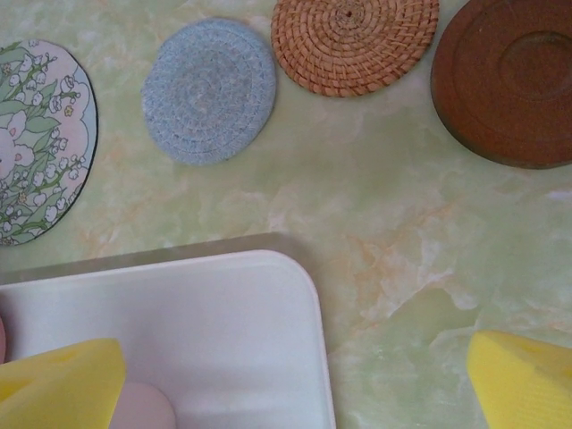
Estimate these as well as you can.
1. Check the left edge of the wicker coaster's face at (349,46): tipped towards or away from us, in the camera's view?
Away from us.
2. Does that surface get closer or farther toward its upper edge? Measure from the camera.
Farther.
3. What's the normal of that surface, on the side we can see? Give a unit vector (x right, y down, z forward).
(-0.28, -0.10, -0.95)
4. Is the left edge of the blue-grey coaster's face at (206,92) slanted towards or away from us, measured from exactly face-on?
Away from us.
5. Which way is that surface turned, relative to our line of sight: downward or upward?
Upward.
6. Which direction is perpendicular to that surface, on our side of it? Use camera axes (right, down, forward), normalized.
(-0.27, -0.12, -0.95)
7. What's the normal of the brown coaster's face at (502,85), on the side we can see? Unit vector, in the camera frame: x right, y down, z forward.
(-0.27, -0.09, -0.96)
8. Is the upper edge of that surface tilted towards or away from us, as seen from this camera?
Away from us.
